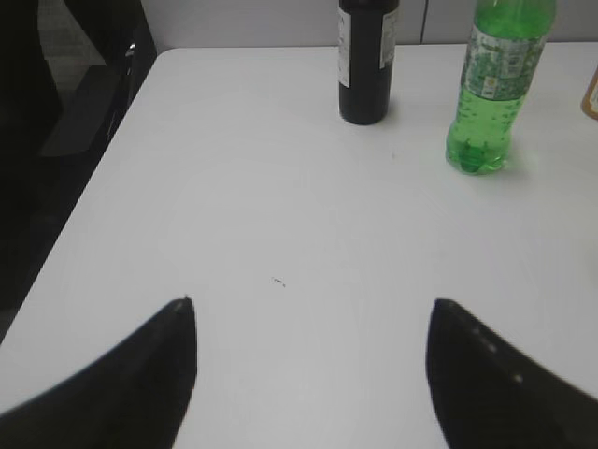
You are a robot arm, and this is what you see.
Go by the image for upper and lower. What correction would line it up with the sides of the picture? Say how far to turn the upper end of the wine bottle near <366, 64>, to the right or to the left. Turn it left by 2°
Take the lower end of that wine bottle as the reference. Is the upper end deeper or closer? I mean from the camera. Closer
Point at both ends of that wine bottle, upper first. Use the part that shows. <369, 0> and <364, 124>
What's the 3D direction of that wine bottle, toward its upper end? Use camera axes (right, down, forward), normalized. x=-0.08, y=-0.66, z=-0.75
